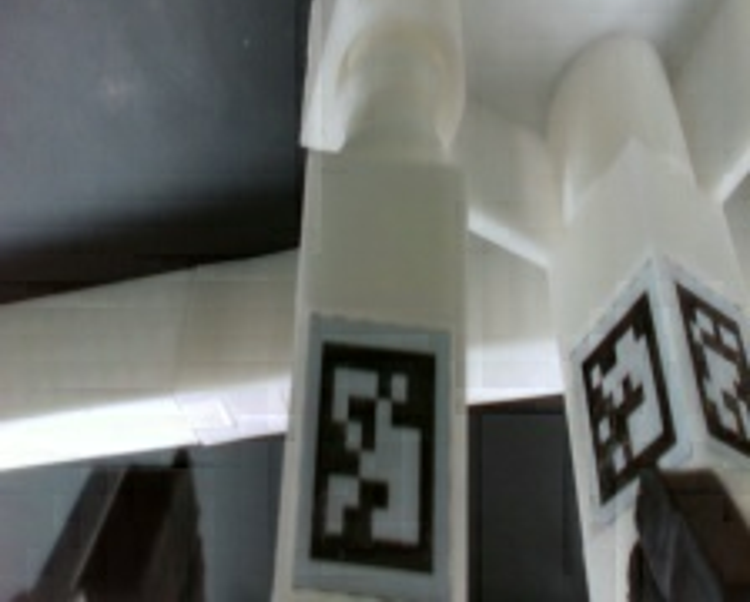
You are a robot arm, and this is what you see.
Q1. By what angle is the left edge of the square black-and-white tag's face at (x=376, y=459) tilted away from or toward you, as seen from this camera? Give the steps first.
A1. Normal (right, down, forward): x=-0.02, y=-0.27, z=-0.96
Result: away from me by 1 deg

